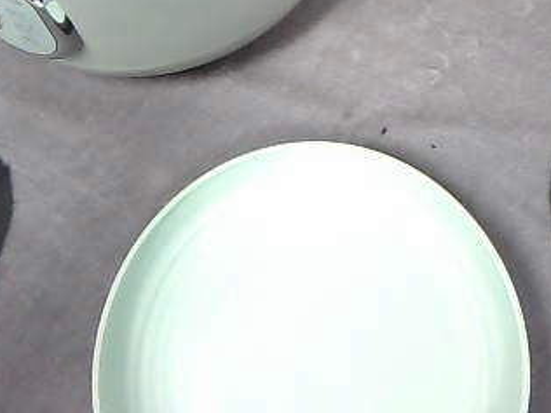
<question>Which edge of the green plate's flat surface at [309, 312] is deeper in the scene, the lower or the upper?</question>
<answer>Upper</answer>
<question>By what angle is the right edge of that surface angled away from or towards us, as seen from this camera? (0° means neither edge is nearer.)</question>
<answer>Towards by 8°</answer>
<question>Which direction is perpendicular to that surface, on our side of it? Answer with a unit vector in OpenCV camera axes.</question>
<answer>x=-0.18, y=-0.32, z=-0.93</answer>
